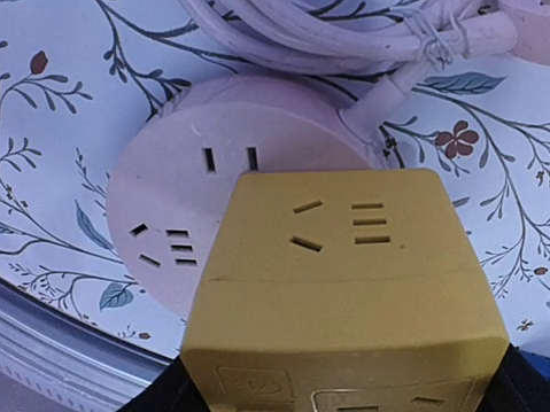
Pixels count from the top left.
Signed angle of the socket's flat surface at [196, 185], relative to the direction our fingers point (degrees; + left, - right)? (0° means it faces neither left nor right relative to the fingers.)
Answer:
-1
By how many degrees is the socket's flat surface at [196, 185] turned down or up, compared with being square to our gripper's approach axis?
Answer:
2 deg up.
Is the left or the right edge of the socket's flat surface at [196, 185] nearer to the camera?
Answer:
Right.
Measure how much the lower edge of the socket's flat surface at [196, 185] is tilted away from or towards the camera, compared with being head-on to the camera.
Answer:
32 deg away.
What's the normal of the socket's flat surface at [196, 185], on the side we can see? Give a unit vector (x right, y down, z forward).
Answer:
x=-0.13, y=0.55, z=-0.83
